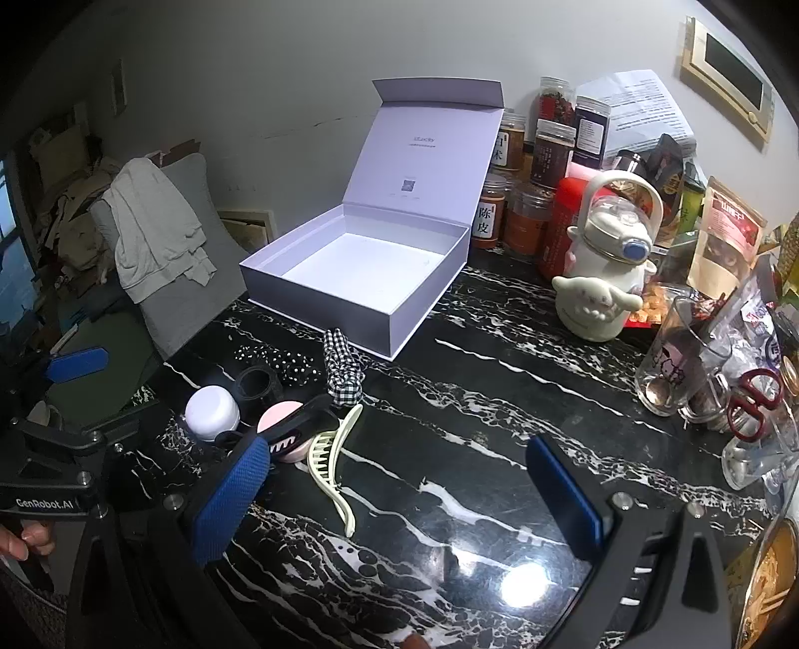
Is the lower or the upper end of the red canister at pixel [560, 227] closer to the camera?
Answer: upper
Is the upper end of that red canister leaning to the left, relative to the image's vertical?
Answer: nope
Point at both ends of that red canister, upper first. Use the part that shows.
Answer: [571, 175] and [546, 279]
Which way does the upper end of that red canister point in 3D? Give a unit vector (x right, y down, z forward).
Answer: [0.02, -0.80, -0.60]
